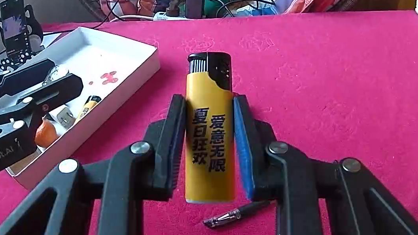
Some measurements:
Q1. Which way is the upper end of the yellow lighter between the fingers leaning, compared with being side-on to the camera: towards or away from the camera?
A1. Away.

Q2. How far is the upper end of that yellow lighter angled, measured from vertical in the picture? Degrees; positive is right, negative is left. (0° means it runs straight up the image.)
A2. 2

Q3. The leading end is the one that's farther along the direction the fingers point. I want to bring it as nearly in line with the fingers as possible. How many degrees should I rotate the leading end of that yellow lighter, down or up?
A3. Turn it down by 46°.

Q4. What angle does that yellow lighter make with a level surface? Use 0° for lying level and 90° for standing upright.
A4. 29°.

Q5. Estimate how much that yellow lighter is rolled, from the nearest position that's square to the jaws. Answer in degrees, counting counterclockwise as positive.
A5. -2

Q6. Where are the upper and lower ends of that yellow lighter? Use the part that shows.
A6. 212,52 and 208,203

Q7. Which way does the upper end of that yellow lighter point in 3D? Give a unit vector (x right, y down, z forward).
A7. (0.03, -0.98, 0.18)

